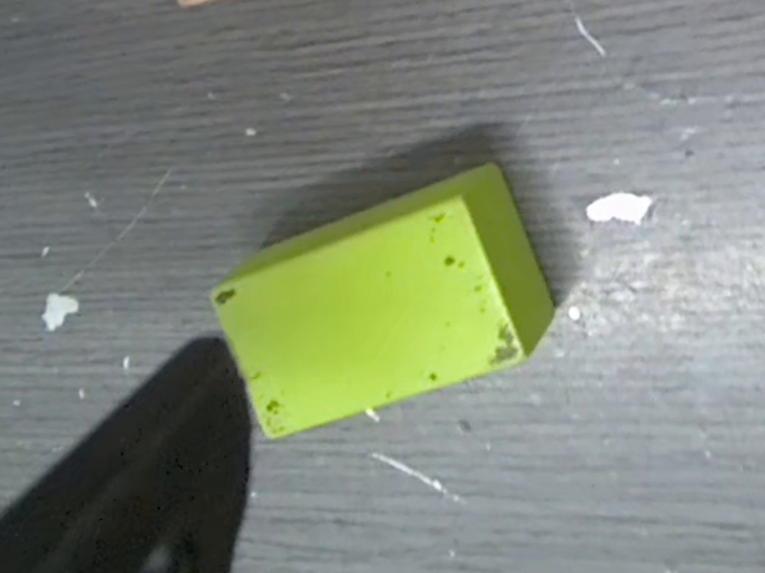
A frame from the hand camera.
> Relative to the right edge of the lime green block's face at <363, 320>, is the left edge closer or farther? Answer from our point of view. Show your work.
Normal (right, down, forward): [-0.48, 0.45, -0.75]
Result: Farther.
